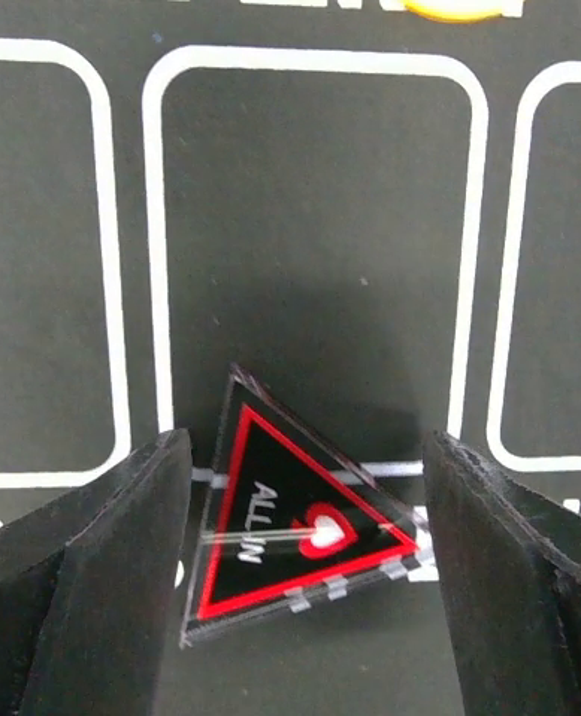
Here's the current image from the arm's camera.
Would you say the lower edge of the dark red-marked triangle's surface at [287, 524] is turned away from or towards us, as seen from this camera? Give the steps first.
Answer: Normal (right, down, forward): (0.08, 0.26, -0.96)
Result: Away from us.
